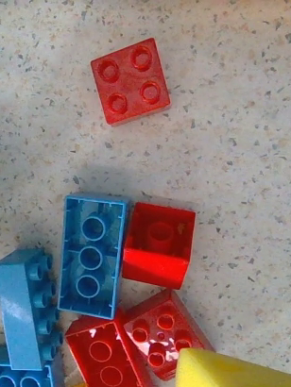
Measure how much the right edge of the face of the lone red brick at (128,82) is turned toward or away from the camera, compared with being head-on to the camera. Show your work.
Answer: Normal (right, down, forward): [-0.04, 0.09, -1.00]
Result: 5° toward
